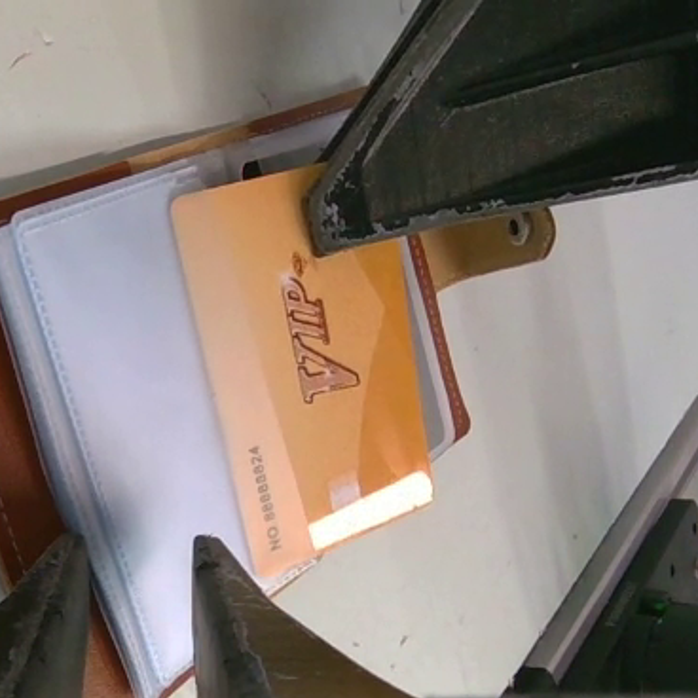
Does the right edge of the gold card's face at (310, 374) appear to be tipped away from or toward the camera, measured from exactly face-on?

away from the camera

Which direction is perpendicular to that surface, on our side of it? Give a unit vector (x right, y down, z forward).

(0.68, -0.01, -0.74)

